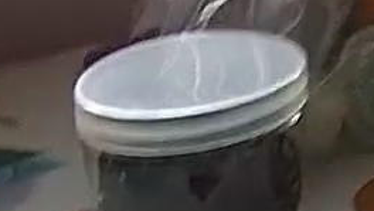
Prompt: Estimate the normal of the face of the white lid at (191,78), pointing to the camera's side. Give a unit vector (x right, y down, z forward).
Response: (-0.09, -0.90, -0.42)

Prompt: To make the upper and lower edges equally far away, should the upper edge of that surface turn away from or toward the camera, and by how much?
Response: turn it toward the camera by 67°

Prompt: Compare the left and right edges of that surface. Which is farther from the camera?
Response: left

